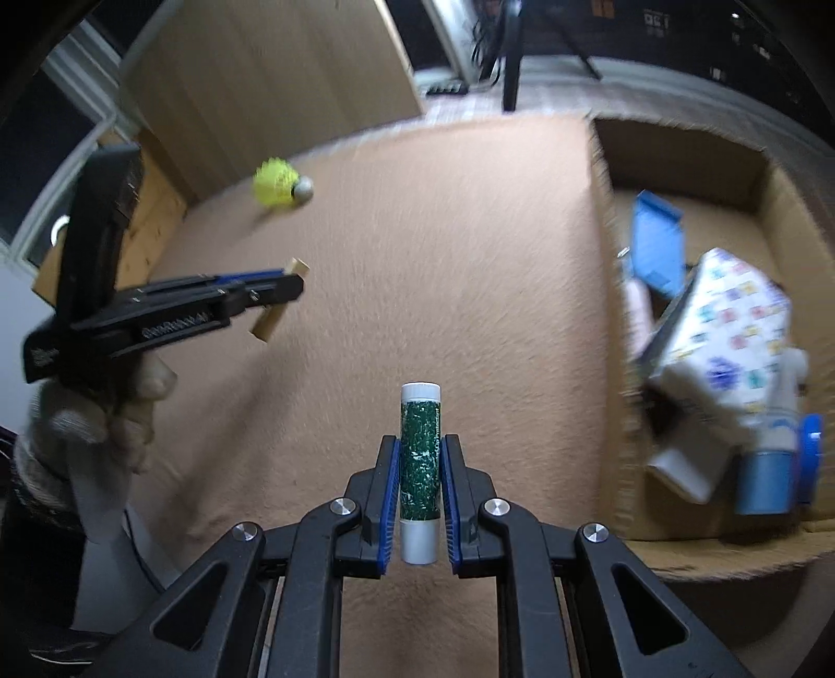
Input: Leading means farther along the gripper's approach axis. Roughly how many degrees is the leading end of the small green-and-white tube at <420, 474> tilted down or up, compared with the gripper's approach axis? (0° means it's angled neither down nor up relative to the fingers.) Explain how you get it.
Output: Ends: upper <419, 382>; lower <421, 564>
Axis, lower to upper (right, down, forward): x=-0.01, y=-0.94, z=0.33
Fingers: x=0.00, y=-0.19, z=0.98
Result: up by 60 deg
